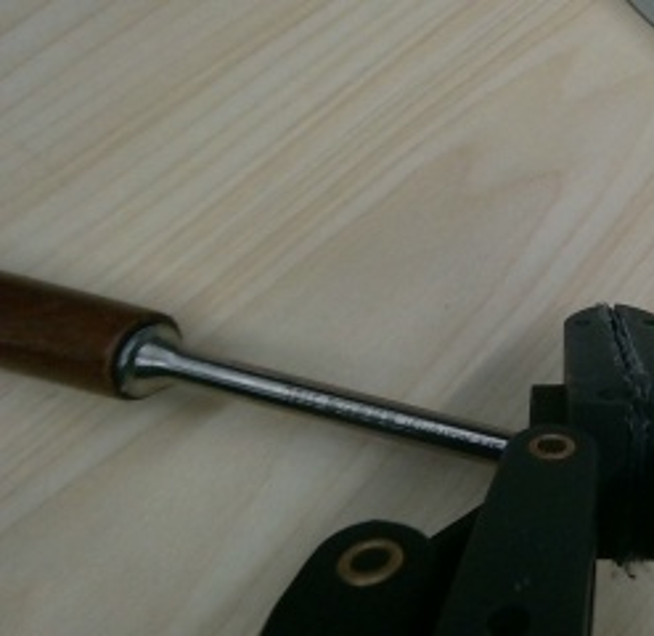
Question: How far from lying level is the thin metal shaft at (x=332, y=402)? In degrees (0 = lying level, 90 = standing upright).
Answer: 3 degrees.

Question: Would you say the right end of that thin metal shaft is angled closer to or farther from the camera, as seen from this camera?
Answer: Closer to the camera.

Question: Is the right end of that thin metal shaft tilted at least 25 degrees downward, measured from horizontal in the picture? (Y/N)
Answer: N

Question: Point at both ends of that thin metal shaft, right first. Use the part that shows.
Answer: (x=506, y=444) and (x=122, y=351)

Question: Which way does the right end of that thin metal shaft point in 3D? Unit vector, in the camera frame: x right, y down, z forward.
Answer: x=0.91, y=0.24, z=-0.34

